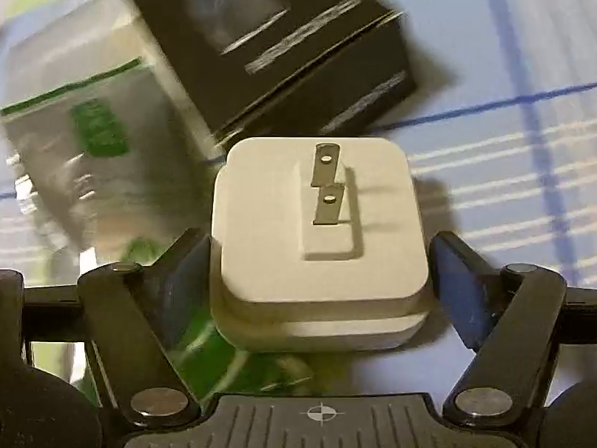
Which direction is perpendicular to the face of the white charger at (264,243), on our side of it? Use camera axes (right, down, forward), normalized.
[0.01, -0.55, -0.84]
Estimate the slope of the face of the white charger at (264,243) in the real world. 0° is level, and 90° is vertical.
21°
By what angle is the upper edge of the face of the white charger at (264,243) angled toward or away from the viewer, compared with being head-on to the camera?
31° away from the viewer
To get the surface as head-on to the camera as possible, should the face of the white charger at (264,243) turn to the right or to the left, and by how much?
turn it 3° to the right
